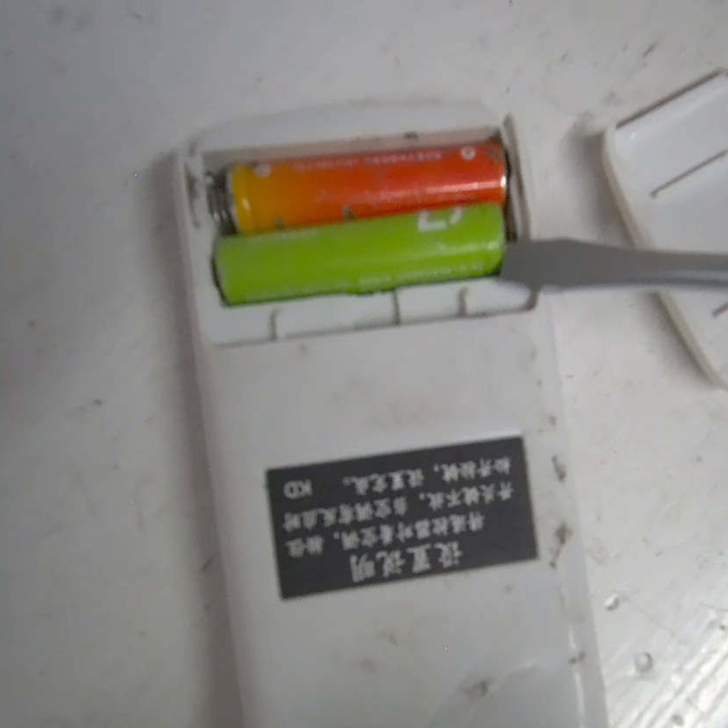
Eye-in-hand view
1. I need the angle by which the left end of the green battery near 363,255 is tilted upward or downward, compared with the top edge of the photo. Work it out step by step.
Ends: left 215,273; right 505,238
Result: 7° downward
